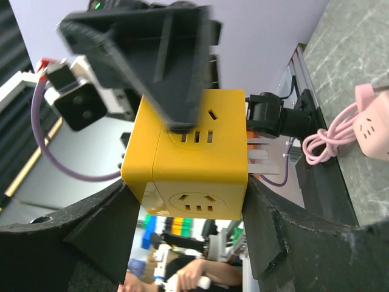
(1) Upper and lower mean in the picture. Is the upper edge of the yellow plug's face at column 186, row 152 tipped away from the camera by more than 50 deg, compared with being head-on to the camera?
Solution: No.
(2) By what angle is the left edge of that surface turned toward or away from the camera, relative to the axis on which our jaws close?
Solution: Away from the camera by 3 deg.
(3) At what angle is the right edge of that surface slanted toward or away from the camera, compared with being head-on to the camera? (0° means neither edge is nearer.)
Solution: Toward the camera by 7 deg.
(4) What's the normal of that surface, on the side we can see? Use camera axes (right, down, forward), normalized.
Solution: x=-0.08, y=-0.56, z=-0.83
